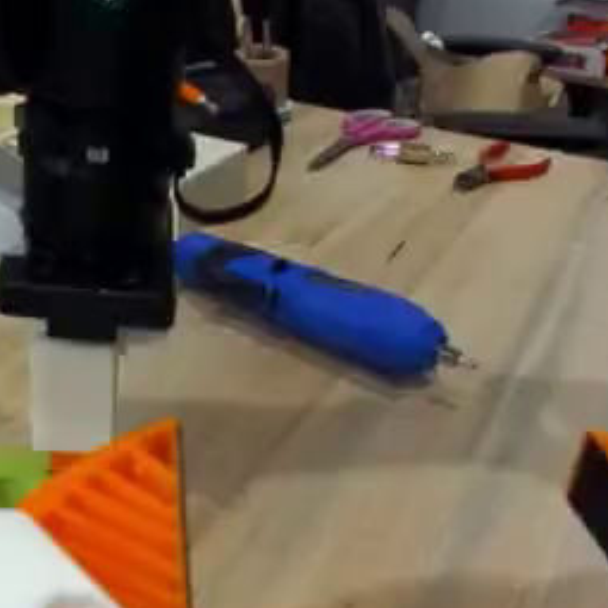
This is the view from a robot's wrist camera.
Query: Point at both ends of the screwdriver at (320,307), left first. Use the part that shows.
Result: (174,248) and (471,369)
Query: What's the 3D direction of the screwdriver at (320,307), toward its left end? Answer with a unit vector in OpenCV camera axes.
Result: [-0.81, -0.34, 0.48]
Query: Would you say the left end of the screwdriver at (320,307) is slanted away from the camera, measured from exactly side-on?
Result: Yes.
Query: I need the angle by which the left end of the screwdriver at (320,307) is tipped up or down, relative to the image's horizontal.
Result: Up by 22°.
